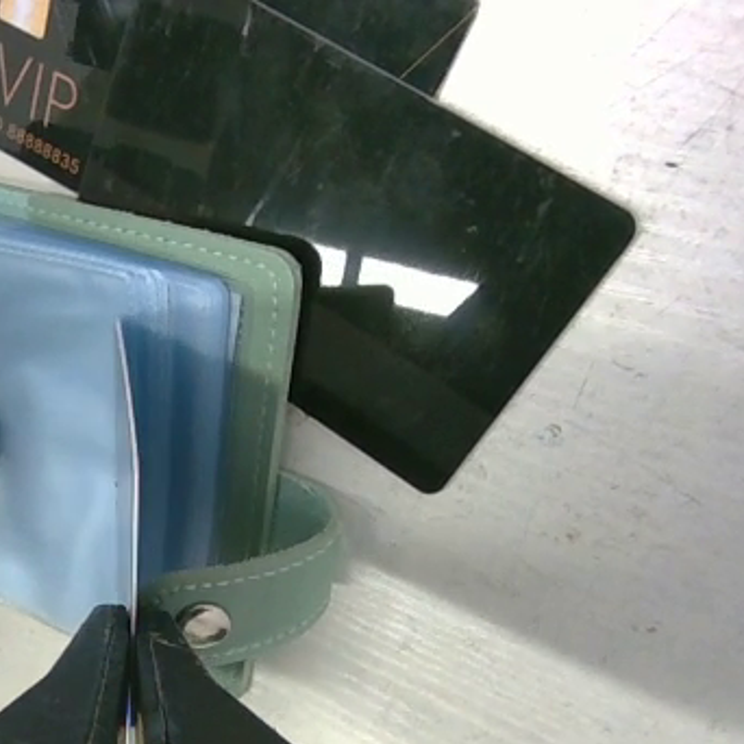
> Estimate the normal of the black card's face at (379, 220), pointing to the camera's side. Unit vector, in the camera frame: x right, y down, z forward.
x=-0.35, y=0.30, z=-0.89
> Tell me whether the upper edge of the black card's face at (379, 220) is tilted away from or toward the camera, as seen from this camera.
toward the camera
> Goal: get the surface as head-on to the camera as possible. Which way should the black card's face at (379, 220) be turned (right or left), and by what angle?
turn it right by 20°
